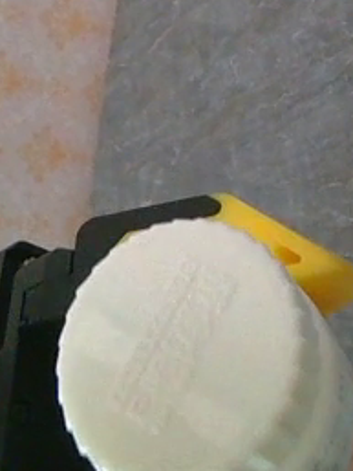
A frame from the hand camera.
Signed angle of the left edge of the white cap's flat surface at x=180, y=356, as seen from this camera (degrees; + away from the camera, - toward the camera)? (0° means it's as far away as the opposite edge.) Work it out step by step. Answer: Normal (right, down, forward): (-0.21, -0.42, -0.88)
Result: 12
